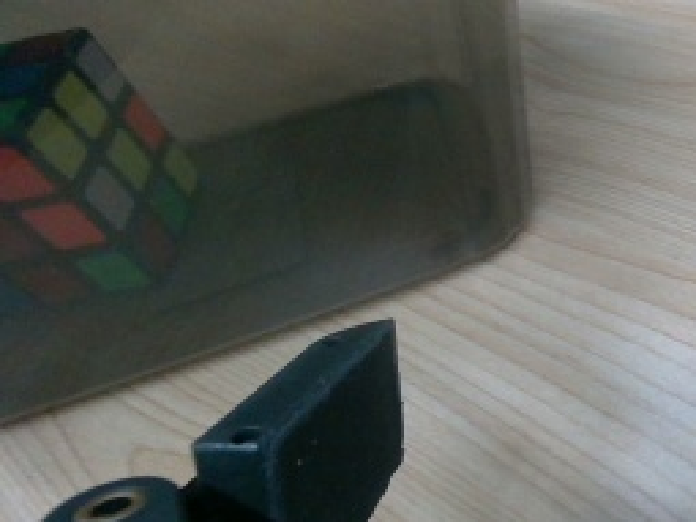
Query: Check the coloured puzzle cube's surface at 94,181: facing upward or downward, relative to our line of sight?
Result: down
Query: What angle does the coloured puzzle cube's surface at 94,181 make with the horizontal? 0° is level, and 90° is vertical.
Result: 87°
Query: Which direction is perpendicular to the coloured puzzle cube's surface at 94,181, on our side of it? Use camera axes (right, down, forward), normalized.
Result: (0.18, 0.66, -0.73)
